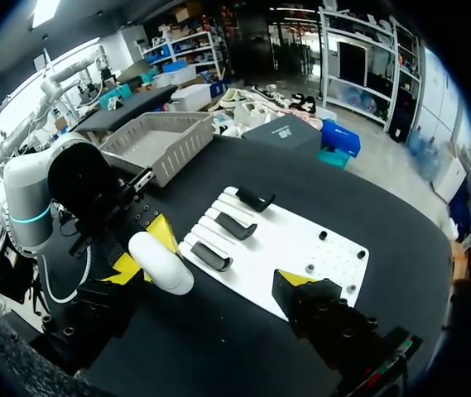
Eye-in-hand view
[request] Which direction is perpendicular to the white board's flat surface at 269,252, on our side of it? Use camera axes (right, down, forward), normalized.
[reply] x=-0.11, y=-0.62, z=-0.78
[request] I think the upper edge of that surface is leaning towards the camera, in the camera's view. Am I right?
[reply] Nope.
